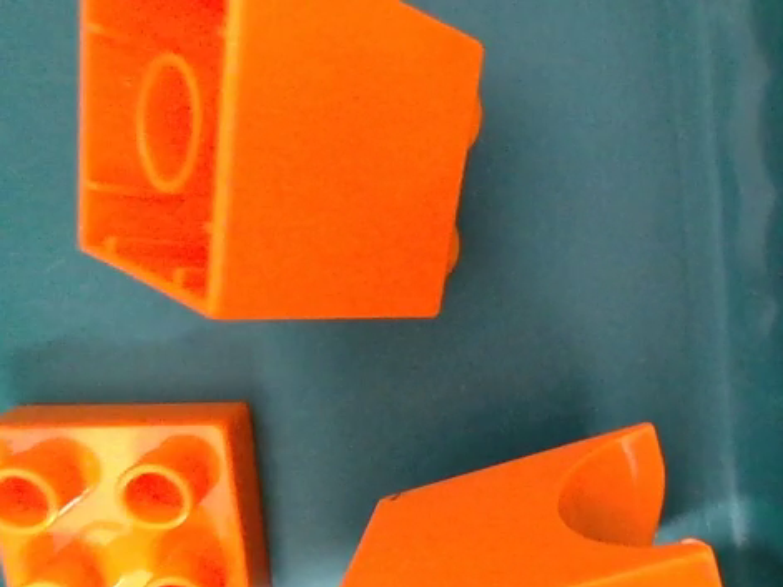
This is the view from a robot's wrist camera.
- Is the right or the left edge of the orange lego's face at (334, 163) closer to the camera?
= the left edge
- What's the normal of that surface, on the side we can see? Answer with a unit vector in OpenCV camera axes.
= (0.54, 0.24, -0.81)
